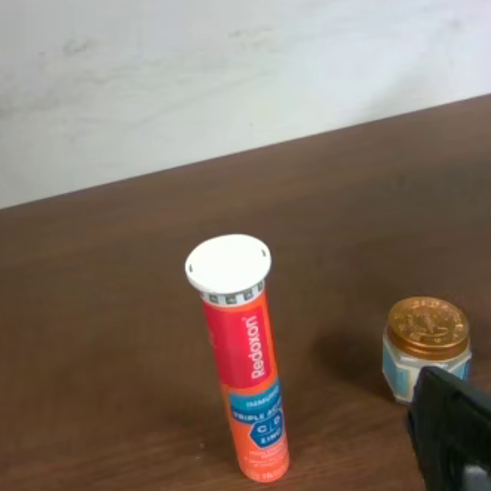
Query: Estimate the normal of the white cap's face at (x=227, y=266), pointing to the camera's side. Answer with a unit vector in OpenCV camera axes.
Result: [-0.12, -0.77, -0.63]
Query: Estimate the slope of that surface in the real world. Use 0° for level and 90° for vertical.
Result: 6 degrees
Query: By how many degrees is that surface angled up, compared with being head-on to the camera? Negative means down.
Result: 48
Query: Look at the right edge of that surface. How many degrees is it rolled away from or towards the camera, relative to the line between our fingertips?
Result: Towards by 12 degrees
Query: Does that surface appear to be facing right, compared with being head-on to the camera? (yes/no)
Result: No
